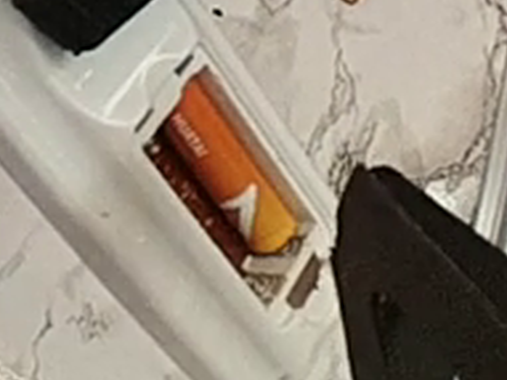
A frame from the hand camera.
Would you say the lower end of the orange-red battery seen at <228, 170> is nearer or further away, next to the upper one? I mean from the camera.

Further away

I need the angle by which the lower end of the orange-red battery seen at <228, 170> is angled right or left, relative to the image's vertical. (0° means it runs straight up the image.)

Right by 36 degrees

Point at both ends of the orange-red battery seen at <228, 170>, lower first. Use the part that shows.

<284, 247> and <173, 92>

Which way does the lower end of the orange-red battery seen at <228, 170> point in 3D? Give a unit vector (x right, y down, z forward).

[0.48, 0.67, 0.56]

